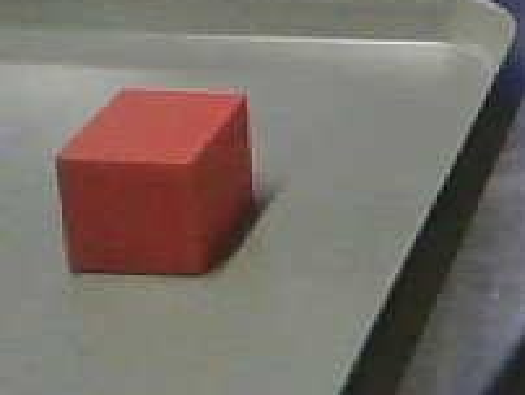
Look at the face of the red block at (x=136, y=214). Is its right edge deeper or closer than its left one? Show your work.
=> Normal (right, down, forward): [-0.33, 0.58, -0.75]
Result: closer
